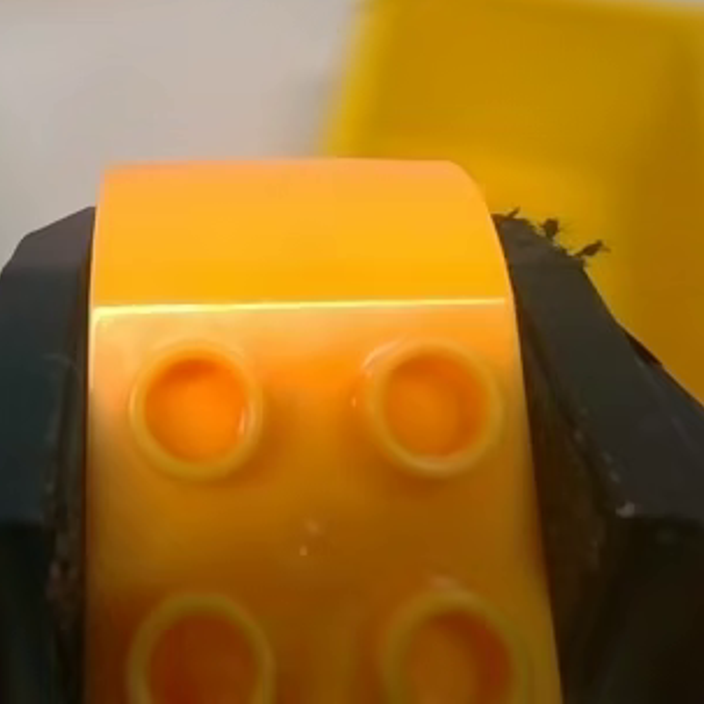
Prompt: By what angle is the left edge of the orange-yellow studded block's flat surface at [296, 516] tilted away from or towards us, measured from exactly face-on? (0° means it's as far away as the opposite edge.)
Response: 5° towards.

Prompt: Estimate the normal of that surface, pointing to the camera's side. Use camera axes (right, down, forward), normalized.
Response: (0.14, -0.03, -0.99)

